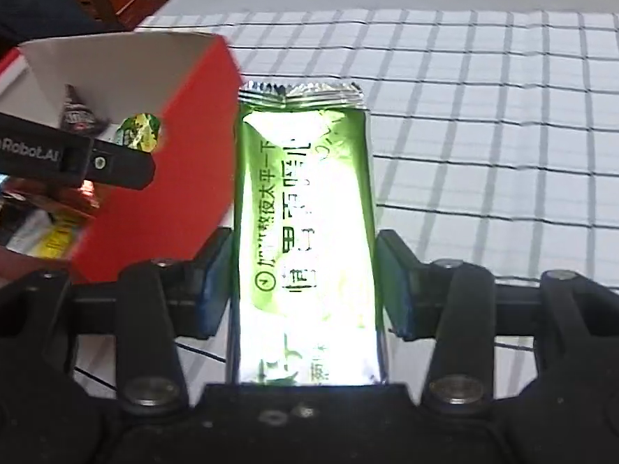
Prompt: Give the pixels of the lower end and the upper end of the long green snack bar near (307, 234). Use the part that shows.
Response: (320, 386) and (295, 81)

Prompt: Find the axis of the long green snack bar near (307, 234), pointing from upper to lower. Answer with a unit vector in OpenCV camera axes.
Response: (0.07, 0.91, -0.41)

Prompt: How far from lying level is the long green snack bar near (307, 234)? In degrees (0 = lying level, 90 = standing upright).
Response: 13 degrees

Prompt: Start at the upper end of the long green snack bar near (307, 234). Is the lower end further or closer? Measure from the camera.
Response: Closer

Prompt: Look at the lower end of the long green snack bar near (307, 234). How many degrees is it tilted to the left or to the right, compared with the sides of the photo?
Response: Right by 5 degrees

